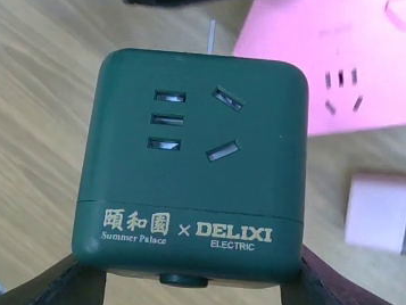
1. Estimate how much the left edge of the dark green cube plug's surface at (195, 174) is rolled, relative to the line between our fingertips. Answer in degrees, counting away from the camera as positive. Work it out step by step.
Normal (right, down, forward): [0.01, -0.31, -0.95]
Line between the fingertips: [1.00, -0.01, -0.02]
Result: -2
